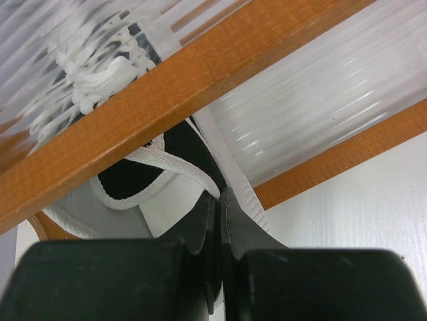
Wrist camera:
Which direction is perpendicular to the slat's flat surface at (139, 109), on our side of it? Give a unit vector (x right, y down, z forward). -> [-0.30, -0.12, -0.94]
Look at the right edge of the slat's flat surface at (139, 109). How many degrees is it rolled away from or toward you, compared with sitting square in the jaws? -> 16 degrees toward me
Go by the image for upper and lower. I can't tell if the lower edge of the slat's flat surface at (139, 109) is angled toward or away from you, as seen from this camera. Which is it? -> Toward me
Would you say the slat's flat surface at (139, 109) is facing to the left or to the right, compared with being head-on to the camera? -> To the left
